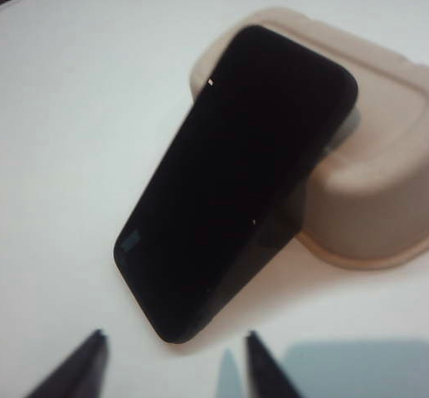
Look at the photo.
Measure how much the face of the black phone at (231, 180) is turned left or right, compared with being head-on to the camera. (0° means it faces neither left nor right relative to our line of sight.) left by 35°
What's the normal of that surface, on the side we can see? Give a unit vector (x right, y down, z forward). x=-0.60, y=-0.10, z=-0.79
